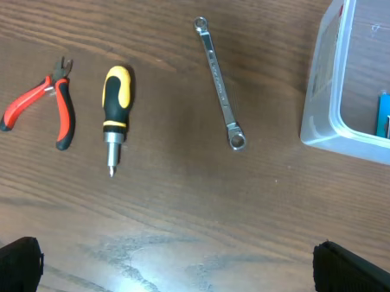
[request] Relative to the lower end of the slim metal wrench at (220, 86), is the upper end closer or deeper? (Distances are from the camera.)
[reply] Deeper
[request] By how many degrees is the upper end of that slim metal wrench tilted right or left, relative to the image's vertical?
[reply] 16° left
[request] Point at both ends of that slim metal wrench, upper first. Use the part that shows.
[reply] (199, 16) and (239, 151)
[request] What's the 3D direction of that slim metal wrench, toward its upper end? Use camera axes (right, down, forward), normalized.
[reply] (-0.26, -0.95, 0.15)
